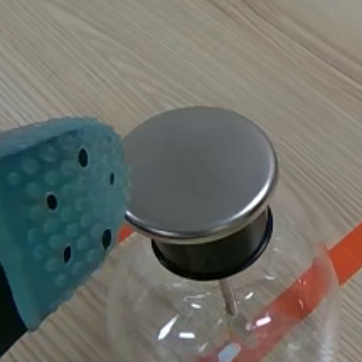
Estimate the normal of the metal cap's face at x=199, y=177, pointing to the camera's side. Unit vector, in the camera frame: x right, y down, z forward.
(-0.16, -0.56, -0.81)

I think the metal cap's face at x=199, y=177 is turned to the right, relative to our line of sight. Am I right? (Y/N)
N

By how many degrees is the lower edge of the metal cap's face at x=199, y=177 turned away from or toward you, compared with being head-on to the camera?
35 degrees toward me

